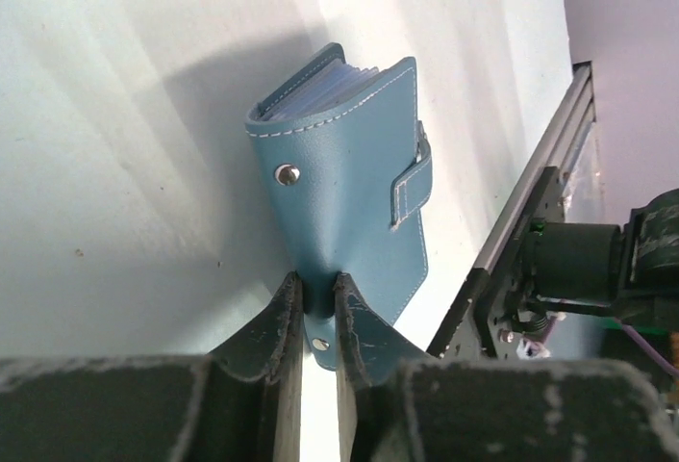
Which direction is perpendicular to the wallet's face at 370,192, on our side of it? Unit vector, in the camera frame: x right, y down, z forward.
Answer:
(0.80, 0.27, -0.54)
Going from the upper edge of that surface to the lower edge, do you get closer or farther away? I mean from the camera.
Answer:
farther away
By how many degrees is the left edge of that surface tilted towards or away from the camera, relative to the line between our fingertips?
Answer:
towards by 51 degrees
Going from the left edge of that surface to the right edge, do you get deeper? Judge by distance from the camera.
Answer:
yes
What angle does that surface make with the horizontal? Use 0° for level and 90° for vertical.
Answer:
16 degrees
